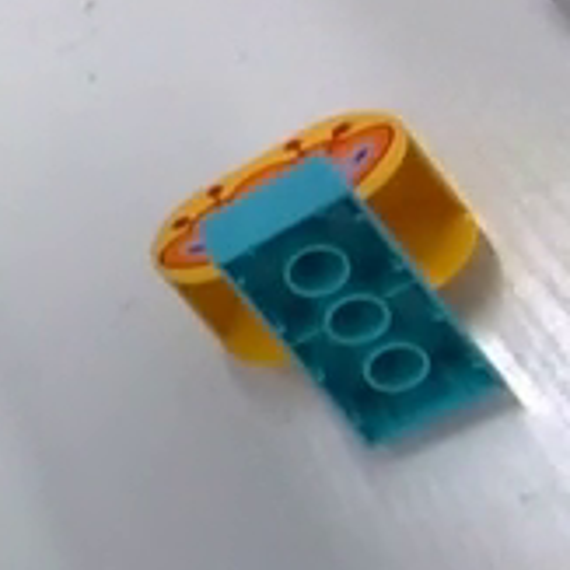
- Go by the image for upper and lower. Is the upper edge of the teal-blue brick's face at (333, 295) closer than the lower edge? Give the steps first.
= Normal (right, down, forward): x=0.23, y=0.56, z=-0.80
Result: yes
